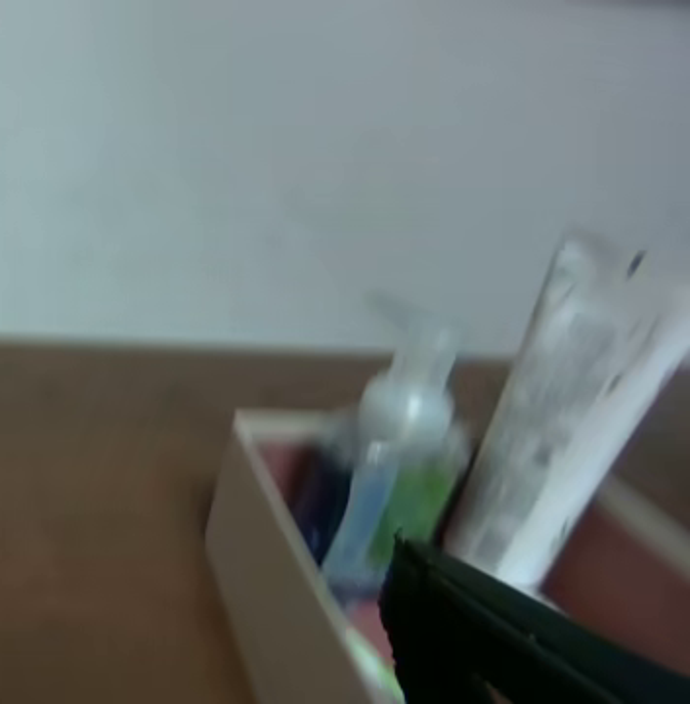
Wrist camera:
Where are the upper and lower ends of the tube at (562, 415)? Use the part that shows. (639, 242) and (491, 575)
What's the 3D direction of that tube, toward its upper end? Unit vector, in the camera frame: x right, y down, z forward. x=0.25, y=-0.93, z=-0.28
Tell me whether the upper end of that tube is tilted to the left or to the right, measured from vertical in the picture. right
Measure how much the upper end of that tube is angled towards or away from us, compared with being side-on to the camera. 17 deg towards
